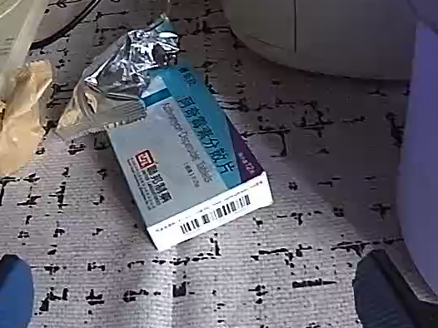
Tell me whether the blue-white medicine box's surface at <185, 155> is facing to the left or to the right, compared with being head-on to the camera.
left
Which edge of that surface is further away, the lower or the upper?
upper
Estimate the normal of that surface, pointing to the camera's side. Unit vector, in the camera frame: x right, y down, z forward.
[-0.17, -0.61, -0.78]
